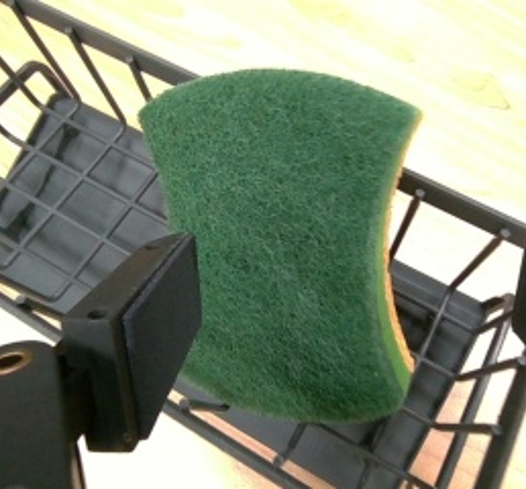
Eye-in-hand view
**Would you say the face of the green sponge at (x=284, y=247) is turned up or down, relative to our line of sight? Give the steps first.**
Normal (right, down, forward): [-0.37, 0.25, -0.89]
Result: Down

